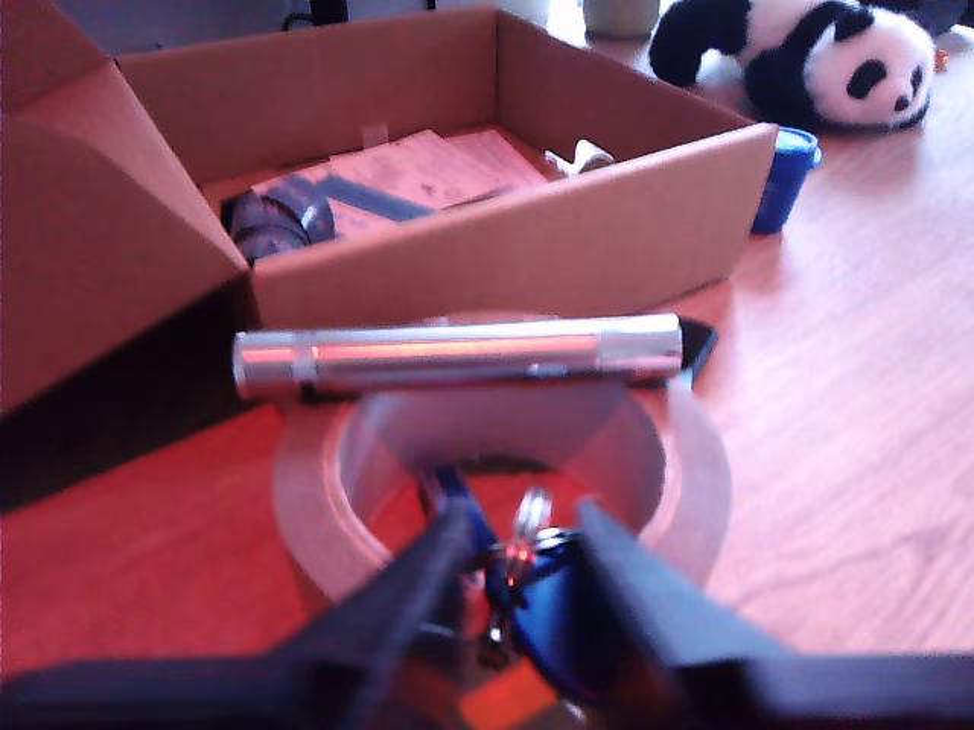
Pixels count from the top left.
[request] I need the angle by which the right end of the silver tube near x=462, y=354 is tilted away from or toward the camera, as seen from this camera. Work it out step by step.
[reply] Ends: right x=681, y=339; left x=233, y=369
Axis, left to right (right, down, forward): (0.99, -0.07, 0.09)
Result: 3° away
